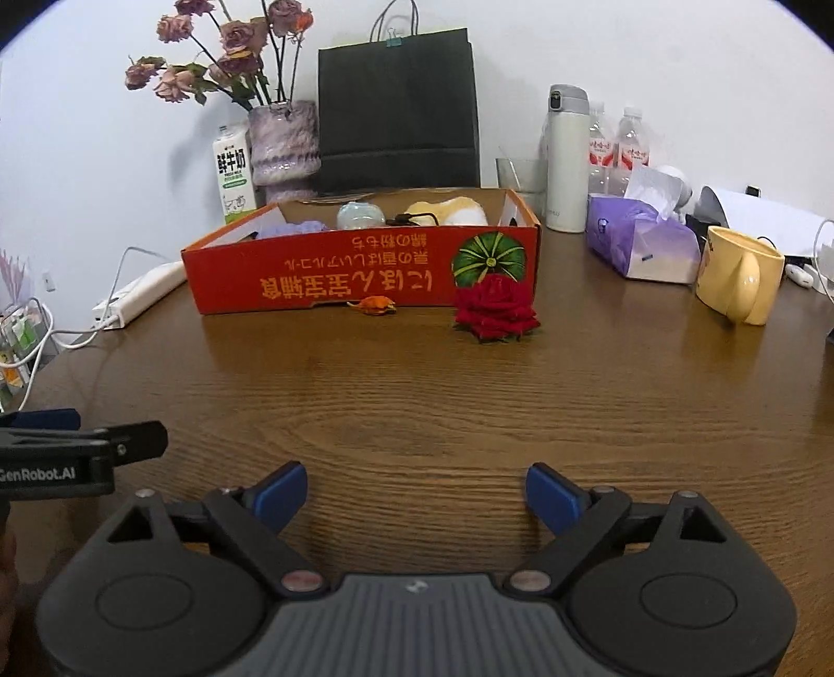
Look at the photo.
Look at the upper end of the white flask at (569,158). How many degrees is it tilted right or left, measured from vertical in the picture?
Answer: 1 degree right
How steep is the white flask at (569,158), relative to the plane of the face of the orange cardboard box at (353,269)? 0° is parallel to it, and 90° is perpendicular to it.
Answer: 1 degree
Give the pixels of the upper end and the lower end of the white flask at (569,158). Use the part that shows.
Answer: (569,85) and (565,232)
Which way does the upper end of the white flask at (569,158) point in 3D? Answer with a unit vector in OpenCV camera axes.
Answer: x=-0.07, y=-0.85, z=-0.52
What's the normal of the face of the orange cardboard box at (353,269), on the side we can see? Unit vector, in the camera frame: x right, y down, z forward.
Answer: x=-0.11, y=0.54, z=-0.84
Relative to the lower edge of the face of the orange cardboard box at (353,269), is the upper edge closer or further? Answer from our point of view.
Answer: closer
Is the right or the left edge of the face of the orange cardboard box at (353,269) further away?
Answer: the left edge
